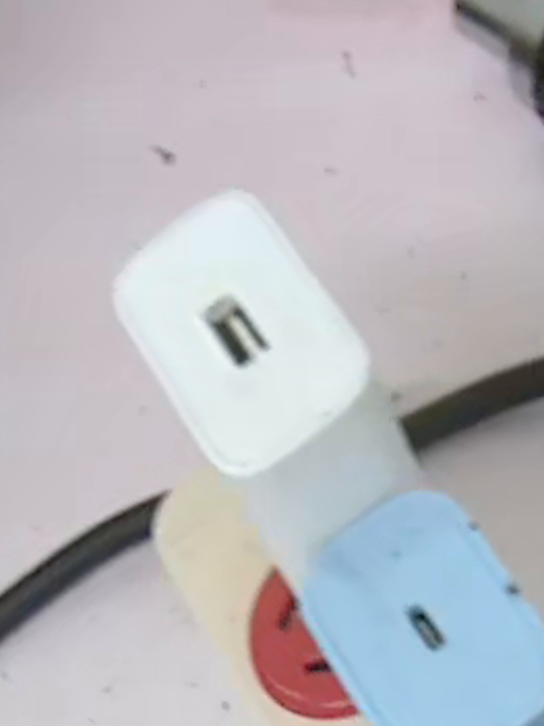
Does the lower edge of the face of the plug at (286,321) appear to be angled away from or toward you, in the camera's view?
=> toward me
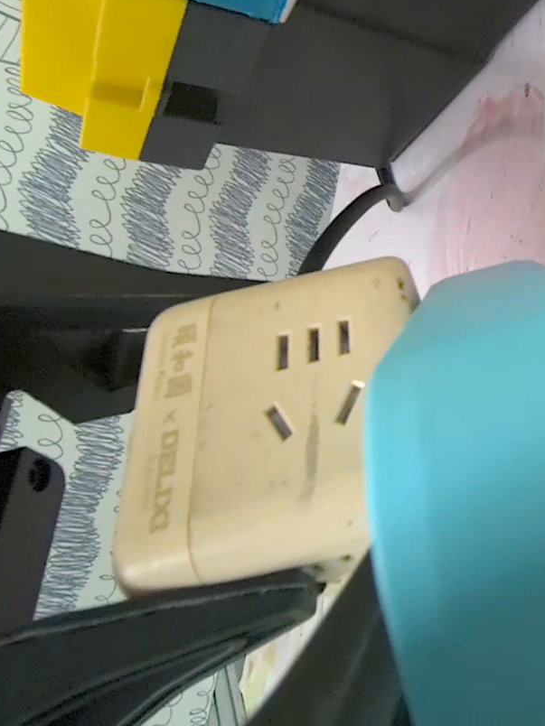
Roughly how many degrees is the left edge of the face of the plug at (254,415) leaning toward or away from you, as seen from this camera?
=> 25° away from me
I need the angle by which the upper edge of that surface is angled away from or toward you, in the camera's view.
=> 22° away from me
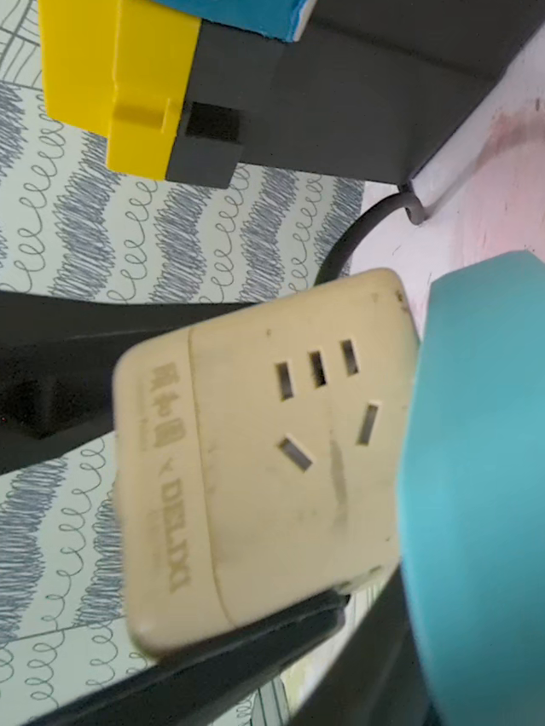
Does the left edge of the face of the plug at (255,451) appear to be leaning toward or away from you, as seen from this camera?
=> away from me
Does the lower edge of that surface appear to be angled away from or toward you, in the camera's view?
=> toward me
